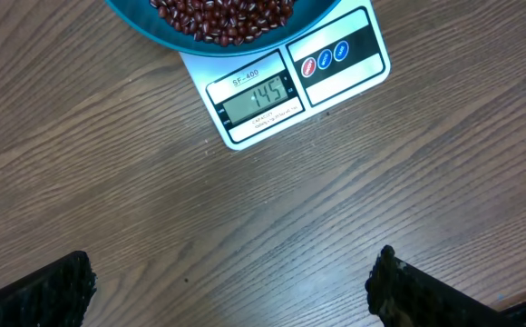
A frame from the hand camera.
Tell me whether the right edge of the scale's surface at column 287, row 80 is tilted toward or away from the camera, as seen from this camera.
Away from the camera.
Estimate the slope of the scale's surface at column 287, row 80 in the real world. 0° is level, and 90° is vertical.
6 degrees.
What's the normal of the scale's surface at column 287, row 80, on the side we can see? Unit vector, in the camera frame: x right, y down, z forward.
x=0.09, y=0.27, z=-0.96
